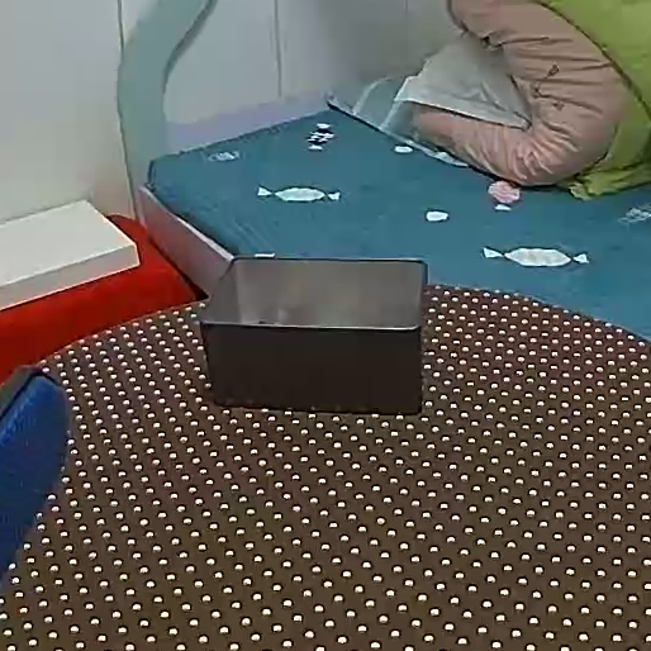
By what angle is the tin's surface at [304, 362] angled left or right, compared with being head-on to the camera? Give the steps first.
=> Normal (right, down, forward): x=-0.16, y=0.54, z=-0.82
Result: Left by 13 deg
